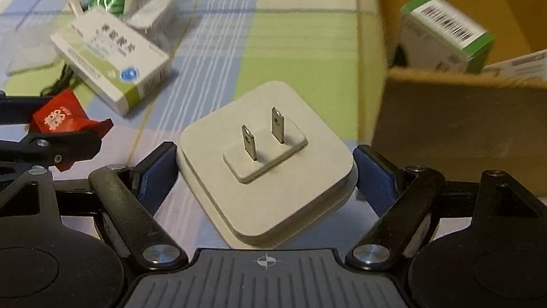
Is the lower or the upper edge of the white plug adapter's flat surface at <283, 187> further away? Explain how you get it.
Normal (right, down, forward): x=-0.02, y=-0.53, z=-0.85
Result: Upper.
